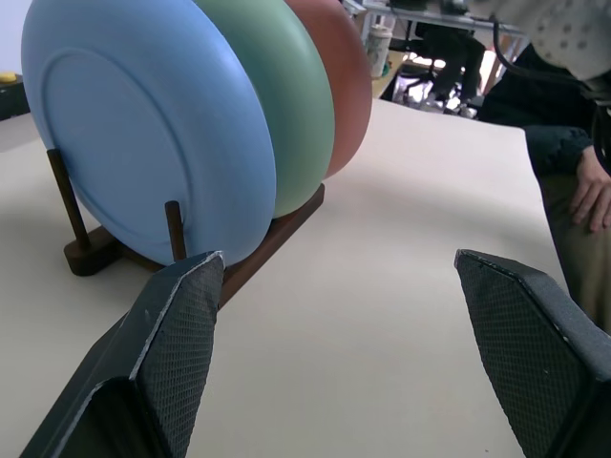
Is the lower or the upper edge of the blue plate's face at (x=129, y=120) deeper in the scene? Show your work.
Normal (right, down, forward): [-0.43, 0.53, -0.73]
Result: Lower.
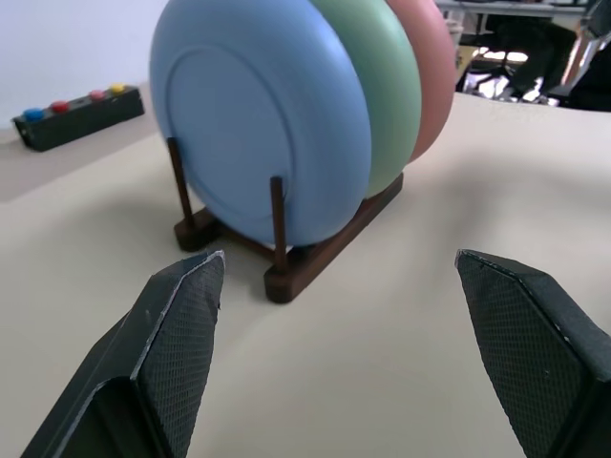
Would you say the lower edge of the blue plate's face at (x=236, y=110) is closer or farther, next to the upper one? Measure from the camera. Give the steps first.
Normal (right, down, forward): [-0.54, 0.53, -0.66]
Result: Farther.
